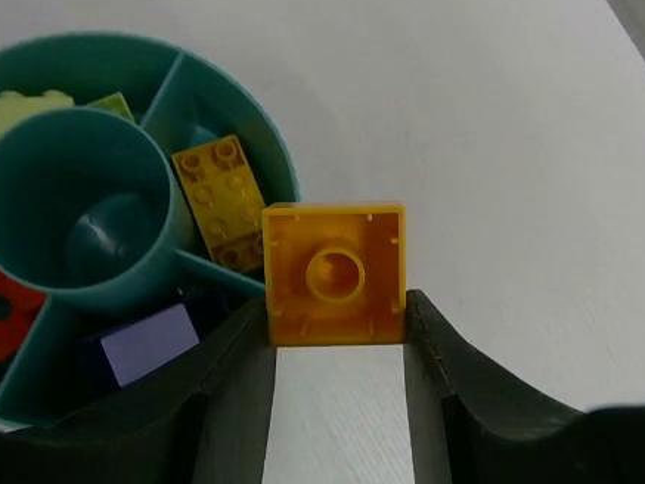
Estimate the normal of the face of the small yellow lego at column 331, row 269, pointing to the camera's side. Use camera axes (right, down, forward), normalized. (-0.11, -0.12, -0.99)
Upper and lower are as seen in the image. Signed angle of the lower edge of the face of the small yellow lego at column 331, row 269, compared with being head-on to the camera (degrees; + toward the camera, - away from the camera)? 4
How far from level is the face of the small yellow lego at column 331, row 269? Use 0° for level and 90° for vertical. 14°
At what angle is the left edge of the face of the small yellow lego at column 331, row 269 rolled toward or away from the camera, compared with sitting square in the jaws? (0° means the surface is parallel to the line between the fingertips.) 2° away from the camera
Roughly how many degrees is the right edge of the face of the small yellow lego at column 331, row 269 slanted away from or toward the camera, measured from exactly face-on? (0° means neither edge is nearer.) 6° toward the camera
